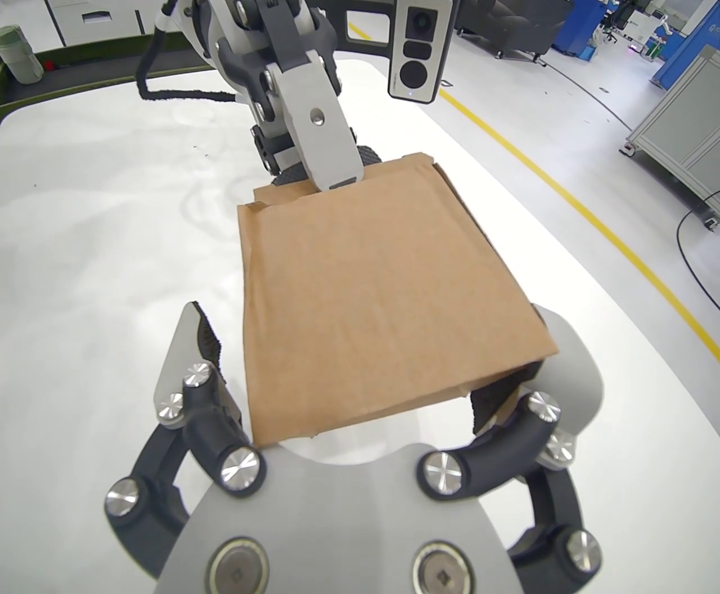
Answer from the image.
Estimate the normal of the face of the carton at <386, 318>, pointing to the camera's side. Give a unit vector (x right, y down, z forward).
[-0.05, -0.49, -0.87]
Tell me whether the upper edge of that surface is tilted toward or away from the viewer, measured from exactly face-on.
away
